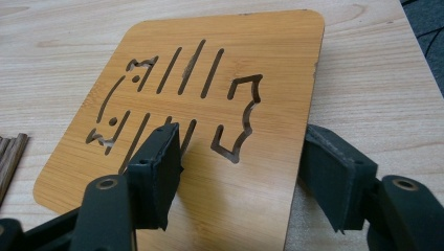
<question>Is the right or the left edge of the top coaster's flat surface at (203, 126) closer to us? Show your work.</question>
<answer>Normal (right, down, forward): (-0.27, -0.44, -0.86)
Result: the right edge</answer>
